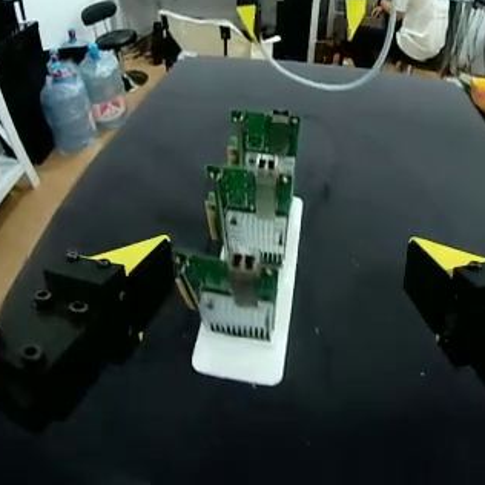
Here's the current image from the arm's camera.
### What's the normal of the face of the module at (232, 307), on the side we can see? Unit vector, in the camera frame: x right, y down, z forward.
[-0.14, 0.78, -0.61]

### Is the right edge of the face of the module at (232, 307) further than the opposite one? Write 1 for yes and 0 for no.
0

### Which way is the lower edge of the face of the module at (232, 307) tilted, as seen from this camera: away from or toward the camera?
Away

